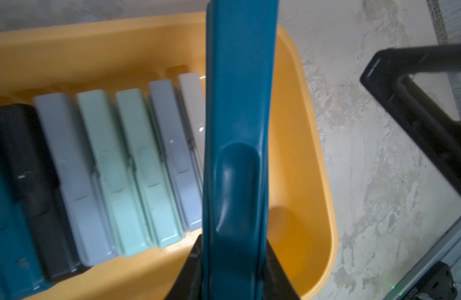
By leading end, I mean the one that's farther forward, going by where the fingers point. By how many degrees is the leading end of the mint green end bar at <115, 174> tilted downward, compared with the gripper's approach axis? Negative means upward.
-69

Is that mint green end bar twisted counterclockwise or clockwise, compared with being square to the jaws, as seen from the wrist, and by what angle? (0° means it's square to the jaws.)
12° CCW.

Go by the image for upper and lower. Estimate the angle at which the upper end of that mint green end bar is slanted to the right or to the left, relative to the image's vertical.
15° left.

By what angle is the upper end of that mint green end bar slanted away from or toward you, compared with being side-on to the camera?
5° toward.

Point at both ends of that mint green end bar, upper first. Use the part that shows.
<93, 90> and <137, 255>

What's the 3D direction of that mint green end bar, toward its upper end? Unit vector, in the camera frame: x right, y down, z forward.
(-0.21, -0.97, -0.11)

